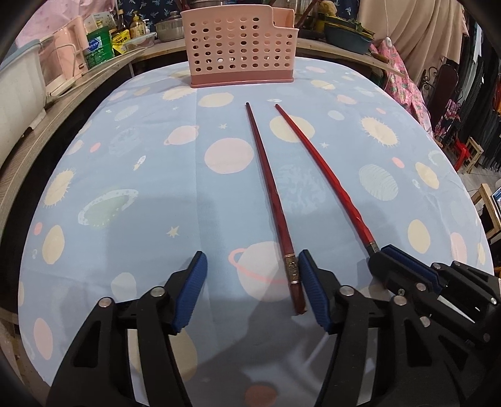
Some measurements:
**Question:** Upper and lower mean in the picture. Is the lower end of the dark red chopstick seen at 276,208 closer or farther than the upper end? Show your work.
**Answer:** Ends: lower 301,313; upper 246,103
Axis, upper to lower (right, down, forward): [0.15, 0.83, -0.53]
Result: Closer.

